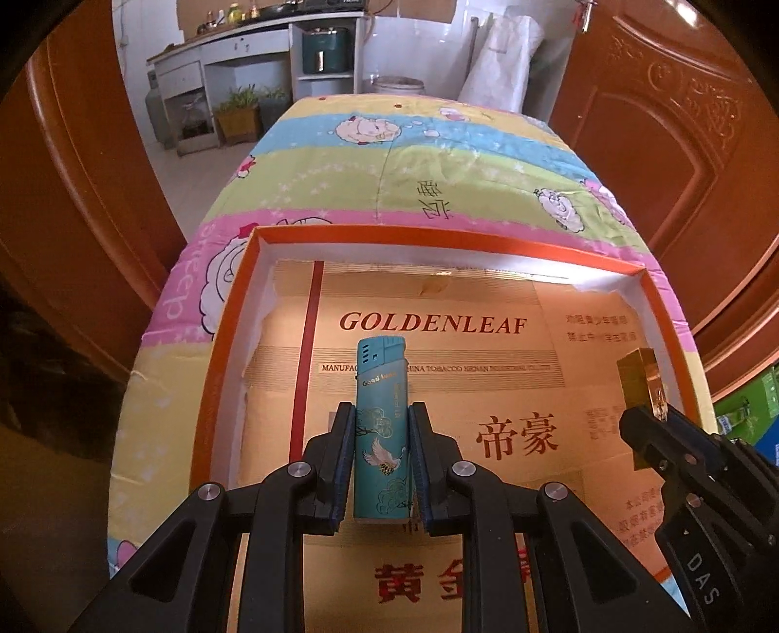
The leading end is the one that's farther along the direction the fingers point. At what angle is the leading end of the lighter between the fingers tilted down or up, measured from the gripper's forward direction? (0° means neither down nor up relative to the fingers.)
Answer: 43 degrees up
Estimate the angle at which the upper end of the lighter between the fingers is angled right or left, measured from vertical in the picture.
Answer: 1 degree right
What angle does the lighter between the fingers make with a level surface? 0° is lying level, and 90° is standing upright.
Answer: 1 degree
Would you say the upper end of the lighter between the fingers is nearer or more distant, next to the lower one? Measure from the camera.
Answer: more distant
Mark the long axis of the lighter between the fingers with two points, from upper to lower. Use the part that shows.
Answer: column 384, row 335 and column 381, row 523
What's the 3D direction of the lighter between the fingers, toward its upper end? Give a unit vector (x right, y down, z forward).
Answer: (0.00, -0.83, 0.56)
